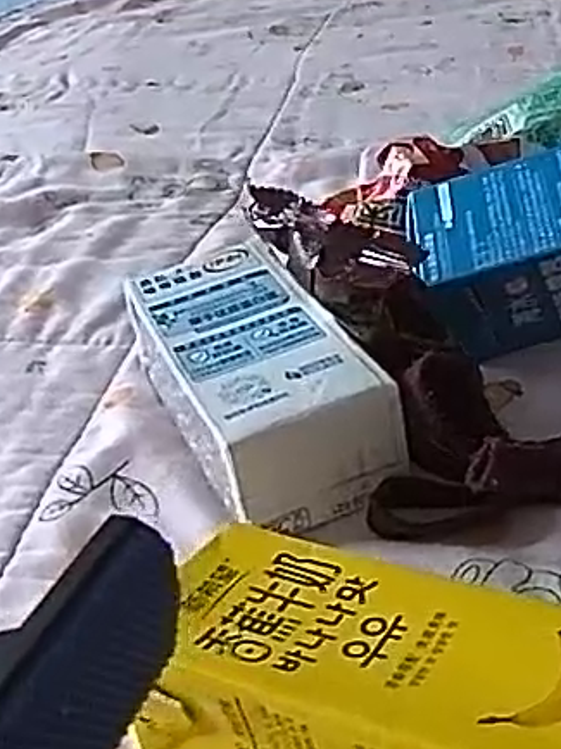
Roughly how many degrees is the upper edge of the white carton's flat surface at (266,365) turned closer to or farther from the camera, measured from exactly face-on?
Farther by 58°
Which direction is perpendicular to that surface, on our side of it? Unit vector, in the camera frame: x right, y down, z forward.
(-0.17, -0.83, -0.53)
